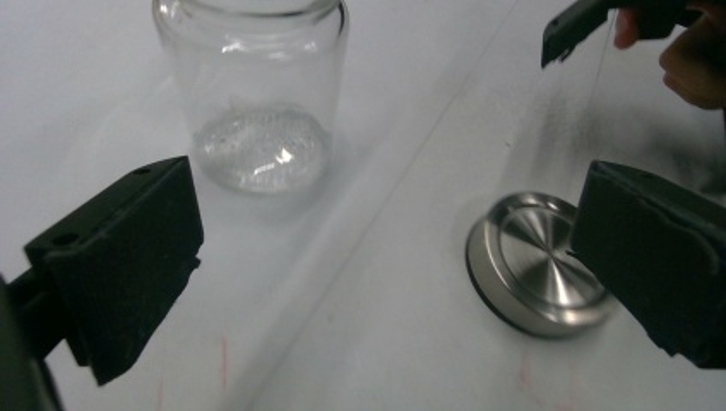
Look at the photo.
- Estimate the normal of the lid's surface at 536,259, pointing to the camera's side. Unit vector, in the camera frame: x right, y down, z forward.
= [0.17, -0.56, -0.81]
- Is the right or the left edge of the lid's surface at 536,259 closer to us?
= Left.
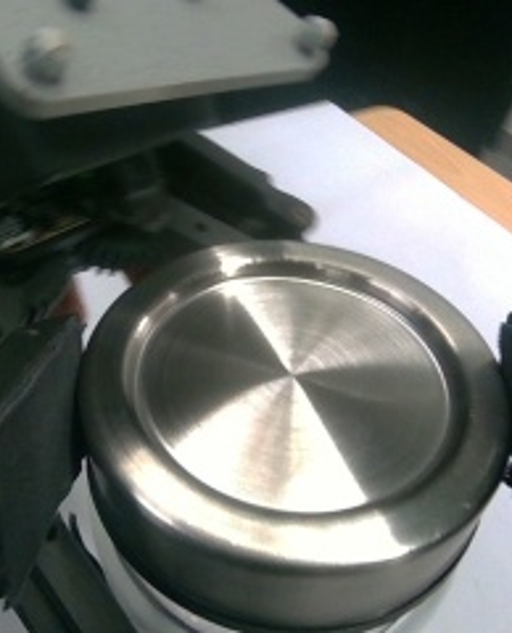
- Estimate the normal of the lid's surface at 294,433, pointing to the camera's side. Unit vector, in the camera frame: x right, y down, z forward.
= [0.09, -0.65, -0.75]
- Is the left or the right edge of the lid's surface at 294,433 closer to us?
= Left.
